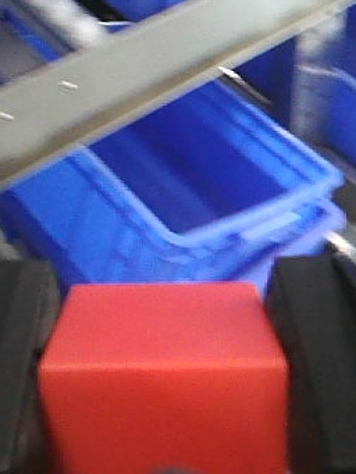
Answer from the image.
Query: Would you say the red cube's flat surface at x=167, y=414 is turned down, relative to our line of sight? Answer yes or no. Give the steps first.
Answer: Normal (right, down, forward): [0.02, 0.43, -0.90]
Result: Yes.
